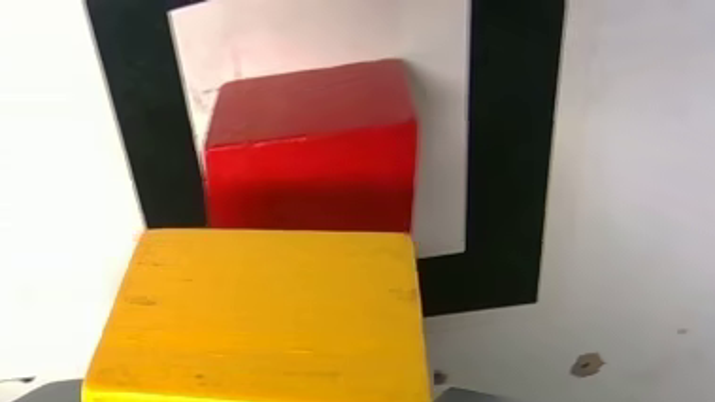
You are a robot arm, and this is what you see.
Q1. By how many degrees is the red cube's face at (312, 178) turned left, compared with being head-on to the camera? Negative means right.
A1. -2

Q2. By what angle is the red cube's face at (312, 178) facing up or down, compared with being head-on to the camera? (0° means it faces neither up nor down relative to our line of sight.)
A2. 22° down

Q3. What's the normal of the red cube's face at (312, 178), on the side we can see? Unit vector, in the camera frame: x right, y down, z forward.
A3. (0.08, 0.40, -0.91)

